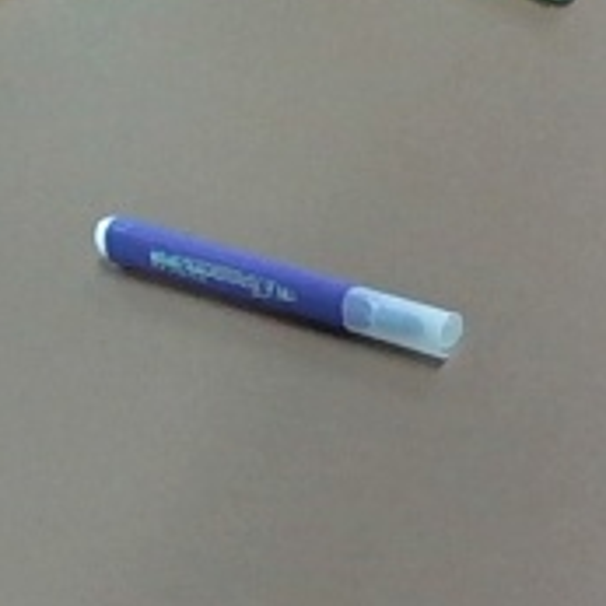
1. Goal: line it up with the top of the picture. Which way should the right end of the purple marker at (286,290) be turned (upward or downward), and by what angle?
turn it up by 17°
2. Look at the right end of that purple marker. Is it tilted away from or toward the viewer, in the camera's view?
toward
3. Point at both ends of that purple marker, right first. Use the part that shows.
(459,342) and (95,233)
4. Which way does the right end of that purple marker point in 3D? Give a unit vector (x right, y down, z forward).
x=0.82, y=0.24, z=-0.52
